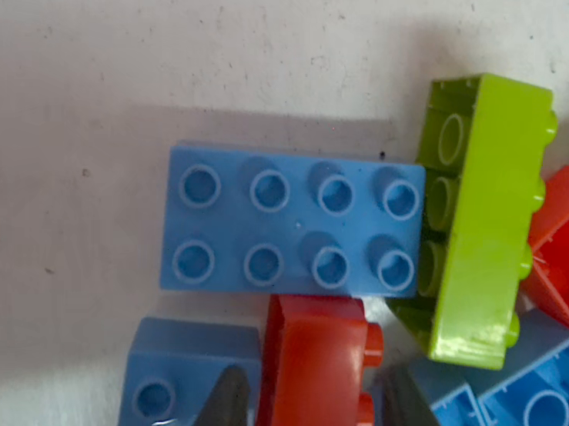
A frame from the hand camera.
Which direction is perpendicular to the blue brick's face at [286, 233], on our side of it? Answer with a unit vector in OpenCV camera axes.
[0.10, 0.19, -0.98]
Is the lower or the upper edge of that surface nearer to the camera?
Upper
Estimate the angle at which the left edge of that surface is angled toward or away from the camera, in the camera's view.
6° toward
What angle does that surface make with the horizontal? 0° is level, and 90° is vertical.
1°
